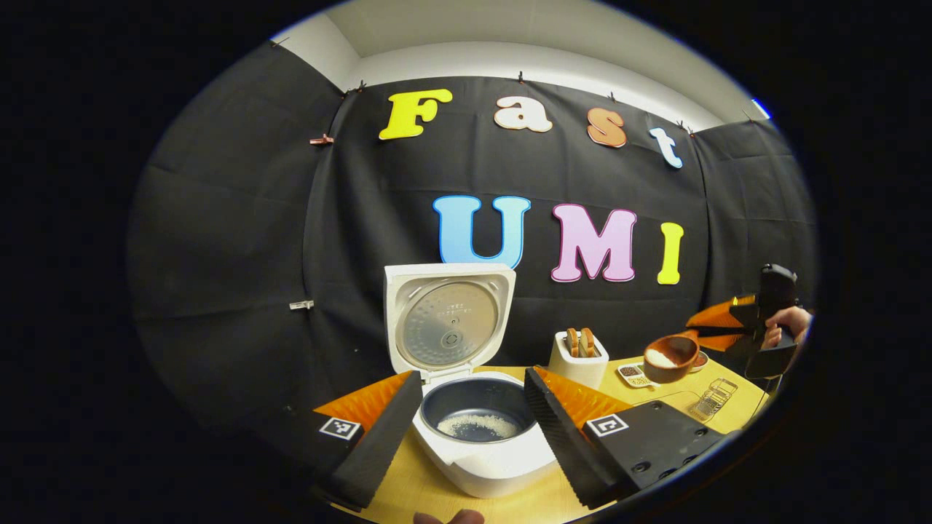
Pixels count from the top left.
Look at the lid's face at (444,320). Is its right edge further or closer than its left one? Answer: Further.
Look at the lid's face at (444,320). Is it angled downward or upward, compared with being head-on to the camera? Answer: Down.
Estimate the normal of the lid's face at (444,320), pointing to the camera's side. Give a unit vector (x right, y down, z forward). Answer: (0.50, 0.26, -0.82)
